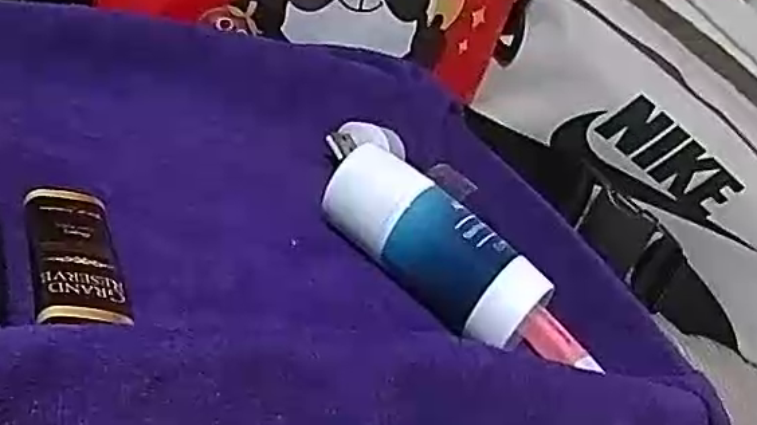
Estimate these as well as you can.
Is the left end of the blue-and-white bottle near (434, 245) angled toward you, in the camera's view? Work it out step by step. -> Ends: left (335, 167); right (526, 330)
Axis, right to left (right, down, forward): (-0.76, -0.57, 0.31)
Result: no
